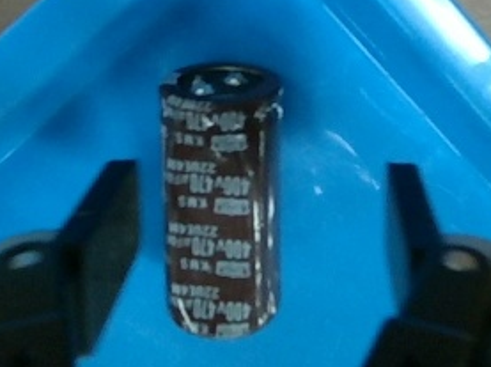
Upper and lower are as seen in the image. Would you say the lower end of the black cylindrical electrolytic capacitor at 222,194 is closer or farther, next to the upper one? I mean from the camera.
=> farther
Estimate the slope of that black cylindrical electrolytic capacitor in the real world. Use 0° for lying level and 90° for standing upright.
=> 1 deg
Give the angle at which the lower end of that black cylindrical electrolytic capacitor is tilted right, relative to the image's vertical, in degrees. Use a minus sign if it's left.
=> 1
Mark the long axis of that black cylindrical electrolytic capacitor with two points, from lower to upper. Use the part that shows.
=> 225,338 and 219,65
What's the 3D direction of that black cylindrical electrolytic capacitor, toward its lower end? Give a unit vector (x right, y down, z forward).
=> (0.02, 0.89, 0.46)
